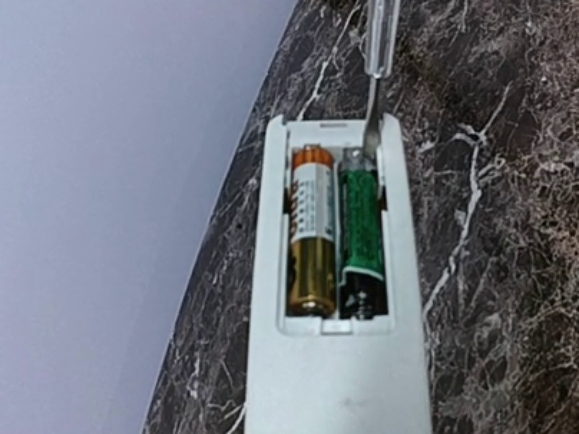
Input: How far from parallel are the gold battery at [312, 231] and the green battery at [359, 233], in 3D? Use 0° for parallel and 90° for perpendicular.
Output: 2 degrees
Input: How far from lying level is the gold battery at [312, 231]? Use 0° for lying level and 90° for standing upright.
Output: 3 degrees
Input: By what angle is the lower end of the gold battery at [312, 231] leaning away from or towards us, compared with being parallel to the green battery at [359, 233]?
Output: 0 degrees
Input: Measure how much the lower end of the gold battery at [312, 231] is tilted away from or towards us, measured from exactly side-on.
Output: 34 degrees towards us
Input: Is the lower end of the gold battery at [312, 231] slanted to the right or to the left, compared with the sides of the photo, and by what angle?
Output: 0 degrees
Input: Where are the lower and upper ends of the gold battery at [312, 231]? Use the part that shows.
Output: [313, 315] and [312, 146]
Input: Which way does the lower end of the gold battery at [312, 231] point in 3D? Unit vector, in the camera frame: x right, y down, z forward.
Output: (-0.02, 0.83, -0.56)
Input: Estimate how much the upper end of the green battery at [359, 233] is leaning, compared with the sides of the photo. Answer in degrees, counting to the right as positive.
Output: -2
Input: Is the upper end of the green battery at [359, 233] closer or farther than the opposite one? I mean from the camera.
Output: farther
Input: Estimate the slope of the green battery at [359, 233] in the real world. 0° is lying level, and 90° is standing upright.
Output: 1 degree
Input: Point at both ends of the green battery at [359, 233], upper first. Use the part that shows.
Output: [357, 148] and [362, 319]
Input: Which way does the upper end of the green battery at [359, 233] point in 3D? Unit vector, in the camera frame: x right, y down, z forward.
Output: (0.05, -0.82, 0.56)
